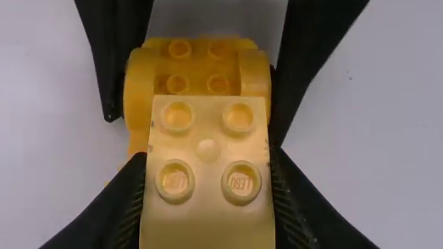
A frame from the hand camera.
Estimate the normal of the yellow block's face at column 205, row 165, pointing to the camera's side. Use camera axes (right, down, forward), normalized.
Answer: x=0.03, y=-0.33, z=-0.94
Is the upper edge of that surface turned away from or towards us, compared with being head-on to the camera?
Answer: Away.
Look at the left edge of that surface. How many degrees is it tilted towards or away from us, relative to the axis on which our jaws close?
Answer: 0°.
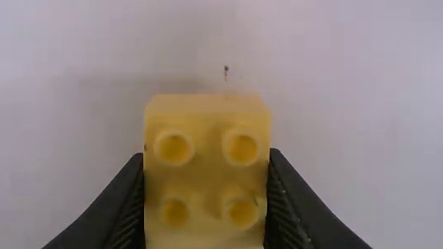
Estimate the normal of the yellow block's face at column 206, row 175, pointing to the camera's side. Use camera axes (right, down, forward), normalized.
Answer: x=0.07, y=0.23, z=-0.97
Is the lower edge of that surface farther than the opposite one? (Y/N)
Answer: Y
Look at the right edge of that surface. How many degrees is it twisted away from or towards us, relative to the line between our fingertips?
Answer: Away by 1°.
